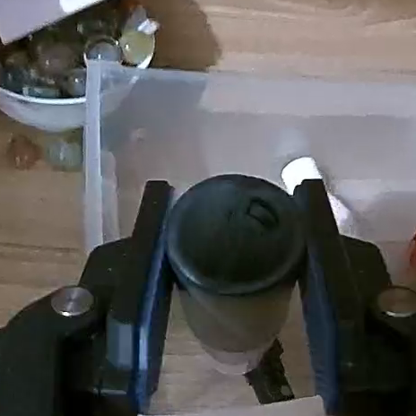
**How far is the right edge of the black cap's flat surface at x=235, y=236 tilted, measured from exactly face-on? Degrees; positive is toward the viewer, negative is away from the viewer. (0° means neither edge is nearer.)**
-2

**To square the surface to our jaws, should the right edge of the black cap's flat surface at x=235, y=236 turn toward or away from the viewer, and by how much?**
turn it toward the viewer by 1 degree

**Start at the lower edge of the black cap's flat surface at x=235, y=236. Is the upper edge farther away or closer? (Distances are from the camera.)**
farther away

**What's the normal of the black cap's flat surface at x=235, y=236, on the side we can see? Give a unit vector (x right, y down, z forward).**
(-0.01, -0.51, -0.86)

